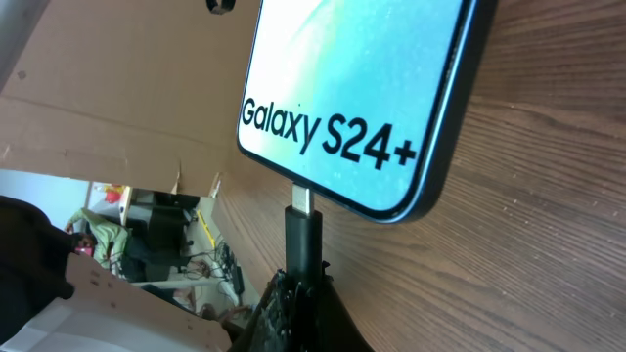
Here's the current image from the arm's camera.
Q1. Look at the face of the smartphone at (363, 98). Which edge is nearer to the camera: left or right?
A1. Right.

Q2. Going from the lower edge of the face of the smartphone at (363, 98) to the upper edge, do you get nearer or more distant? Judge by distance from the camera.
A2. More distant.

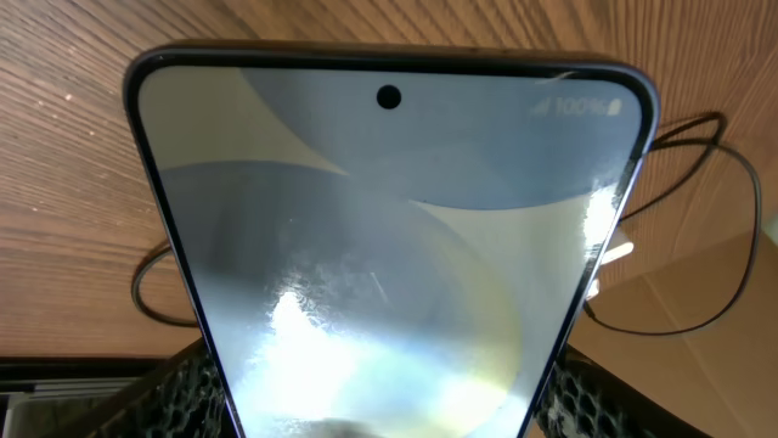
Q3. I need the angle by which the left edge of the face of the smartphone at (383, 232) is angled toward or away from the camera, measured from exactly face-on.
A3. Away by 3 degrees.

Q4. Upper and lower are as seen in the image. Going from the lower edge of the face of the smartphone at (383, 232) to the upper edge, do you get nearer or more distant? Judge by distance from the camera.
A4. Nearer.

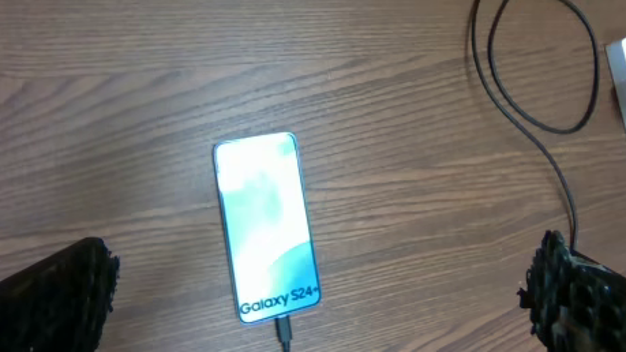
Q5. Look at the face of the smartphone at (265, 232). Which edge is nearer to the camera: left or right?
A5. Left.

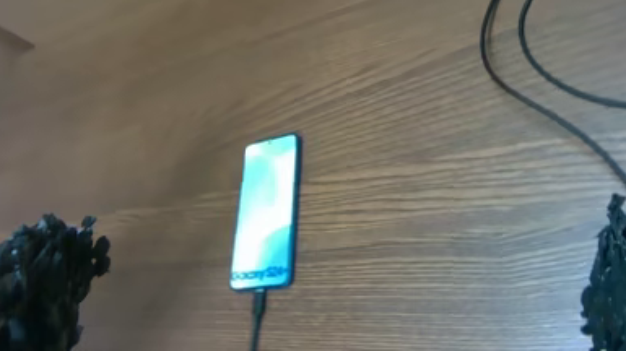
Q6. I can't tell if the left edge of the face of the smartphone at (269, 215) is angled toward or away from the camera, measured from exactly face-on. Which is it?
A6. Away.

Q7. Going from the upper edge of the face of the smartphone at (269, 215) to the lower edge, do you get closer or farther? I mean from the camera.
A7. Closer.

